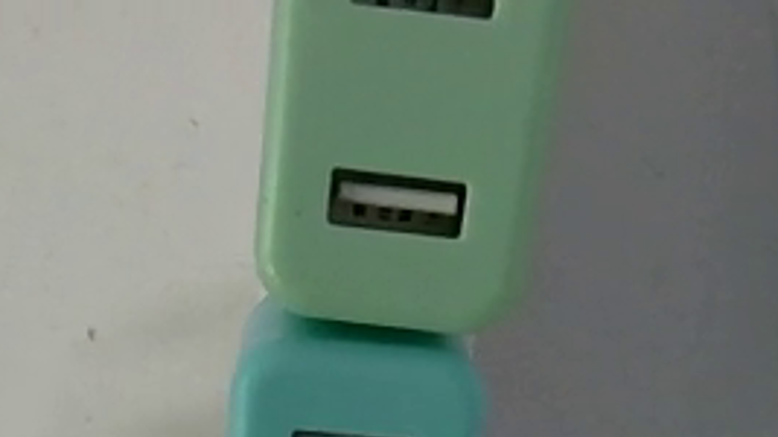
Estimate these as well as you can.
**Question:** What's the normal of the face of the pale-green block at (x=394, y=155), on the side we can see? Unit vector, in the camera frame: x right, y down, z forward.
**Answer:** [-0.01, 0.11, -0.99]

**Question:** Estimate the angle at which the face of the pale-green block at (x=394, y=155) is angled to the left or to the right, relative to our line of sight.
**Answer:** 0 degrees

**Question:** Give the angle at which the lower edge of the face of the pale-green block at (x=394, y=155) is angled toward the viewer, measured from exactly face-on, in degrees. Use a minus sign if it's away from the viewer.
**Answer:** -4

